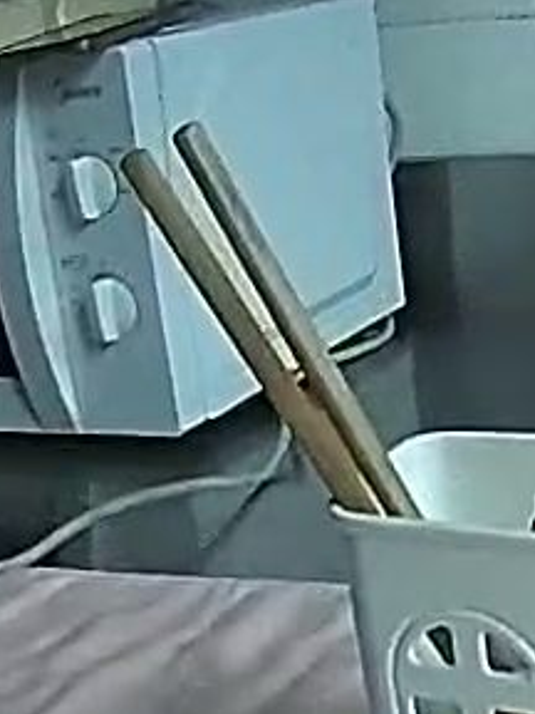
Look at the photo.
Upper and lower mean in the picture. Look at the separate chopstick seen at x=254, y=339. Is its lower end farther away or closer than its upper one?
farther away
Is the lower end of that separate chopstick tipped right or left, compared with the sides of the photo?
right
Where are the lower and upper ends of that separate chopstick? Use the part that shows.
x=380, y=527 and x=130, y=152
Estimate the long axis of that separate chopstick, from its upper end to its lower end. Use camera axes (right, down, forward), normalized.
(0.53, 0.79, 0.30)
